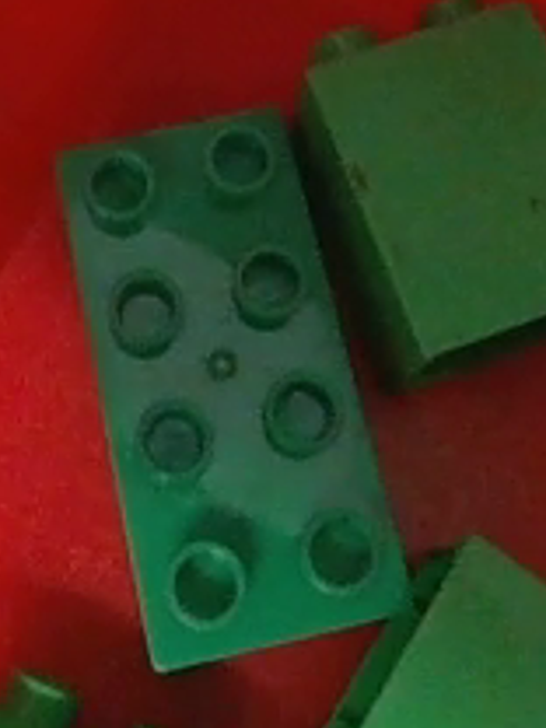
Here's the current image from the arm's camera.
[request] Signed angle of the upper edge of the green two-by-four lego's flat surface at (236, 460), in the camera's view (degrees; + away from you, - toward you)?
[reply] 4
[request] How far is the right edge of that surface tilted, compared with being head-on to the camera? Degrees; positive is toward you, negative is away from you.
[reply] -2
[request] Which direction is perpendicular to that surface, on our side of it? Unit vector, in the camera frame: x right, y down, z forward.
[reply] (0.06, -0.13, -0.99)
